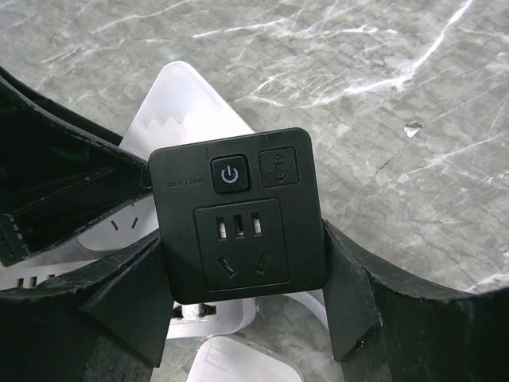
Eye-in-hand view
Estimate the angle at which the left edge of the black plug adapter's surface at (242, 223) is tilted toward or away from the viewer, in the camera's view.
3 degrees away from the viewer
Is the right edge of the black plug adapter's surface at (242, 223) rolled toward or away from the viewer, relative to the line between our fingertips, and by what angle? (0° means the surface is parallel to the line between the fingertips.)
1 degree away from the viewer
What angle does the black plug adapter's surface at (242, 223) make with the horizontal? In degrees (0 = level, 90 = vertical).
20 degrees
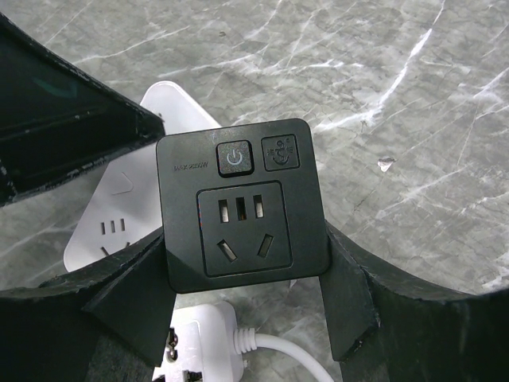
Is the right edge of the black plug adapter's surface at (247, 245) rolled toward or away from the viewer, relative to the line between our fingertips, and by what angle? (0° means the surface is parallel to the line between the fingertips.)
2 degrees away from the viewer
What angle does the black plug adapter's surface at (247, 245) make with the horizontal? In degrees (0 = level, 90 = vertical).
15 degrees
